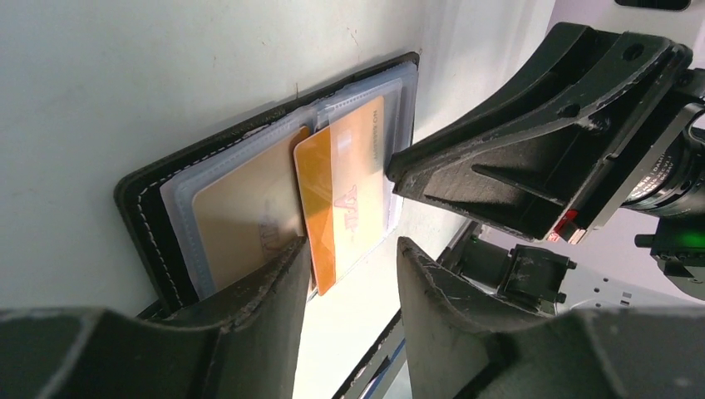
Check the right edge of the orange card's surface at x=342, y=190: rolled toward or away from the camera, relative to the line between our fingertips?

away from the camera

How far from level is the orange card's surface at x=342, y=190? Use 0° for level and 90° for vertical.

5°

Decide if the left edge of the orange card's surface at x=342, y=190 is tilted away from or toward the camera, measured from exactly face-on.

toward the camera

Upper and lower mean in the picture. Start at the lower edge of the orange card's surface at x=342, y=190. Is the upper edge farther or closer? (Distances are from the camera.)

closer

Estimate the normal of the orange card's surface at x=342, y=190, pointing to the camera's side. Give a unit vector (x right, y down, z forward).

x=0.78, y=0.35, z=-0.51

